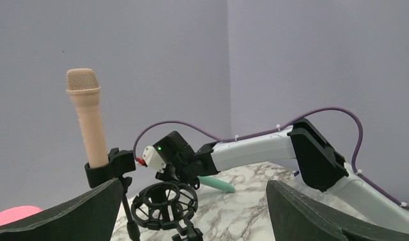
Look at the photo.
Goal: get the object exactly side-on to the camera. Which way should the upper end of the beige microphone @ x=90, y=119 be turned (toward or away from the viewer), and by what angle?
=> turn it 17 degrees away from the viewer
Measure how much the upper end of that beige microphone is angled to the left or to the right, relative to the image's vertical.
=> 13 degrees to the left
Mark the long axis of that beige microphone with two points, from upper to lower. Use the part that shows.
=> x=78, y=69 and x=101, y=166
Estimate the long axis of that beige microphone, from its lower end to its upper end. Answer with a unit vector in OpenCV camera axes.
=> [-0.01, -0.94, -0.33]
